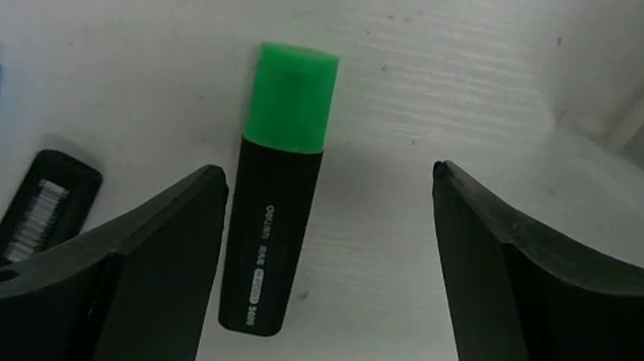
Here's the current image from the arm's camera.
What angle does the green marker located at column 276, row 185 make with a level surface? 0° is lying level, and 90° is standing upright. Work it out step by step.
Ends: upper column 303, row 48; lower column 248, row 334
Axis, lower to upper (right, down, forward): [0.19, -0.92, -0.34]
Up: [-0.04, 0.32, -0.94]
Result: 1°
